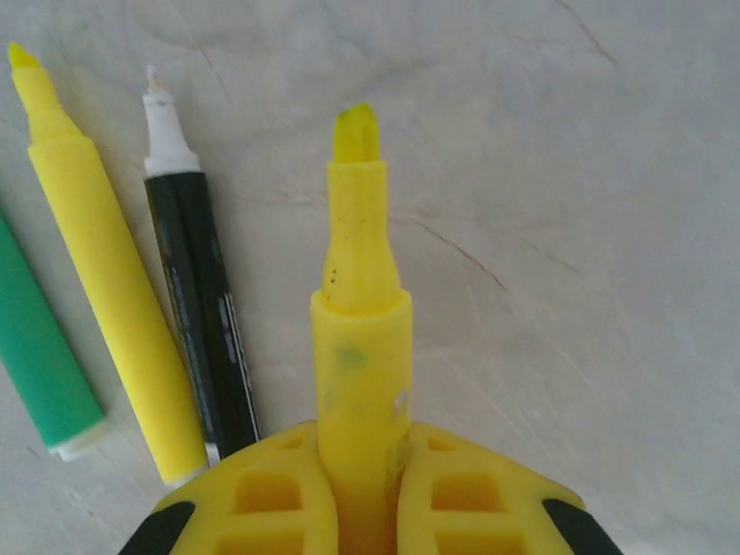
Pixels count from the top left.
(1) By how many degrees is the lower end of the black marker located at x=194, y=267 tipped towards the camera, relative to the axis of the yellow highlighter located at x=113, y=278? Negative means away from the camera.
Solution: -3
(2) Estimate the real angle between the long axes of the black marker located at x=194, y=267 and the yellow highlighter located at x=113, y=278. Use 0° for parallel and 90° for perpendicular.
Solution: 9 deg
